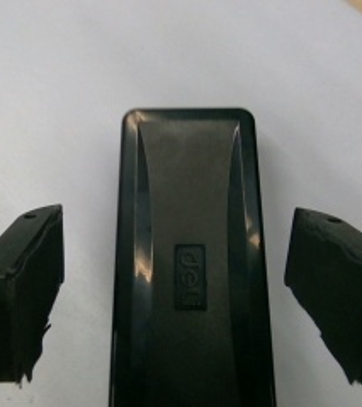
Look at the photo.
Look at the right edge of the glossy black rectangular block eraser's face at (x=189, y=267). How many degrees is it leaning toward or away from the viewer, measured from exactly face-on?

4° away

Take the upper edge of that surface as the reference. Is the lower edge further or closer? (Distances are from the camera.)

closer

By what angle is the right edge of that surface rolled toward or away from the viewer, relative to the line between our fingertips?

4° toward

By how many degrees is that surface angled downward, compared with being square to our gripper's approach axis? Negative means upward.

-36

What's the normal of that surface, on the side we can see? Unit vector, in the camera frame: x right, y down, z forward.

[0.04, -0.31, -0.95]

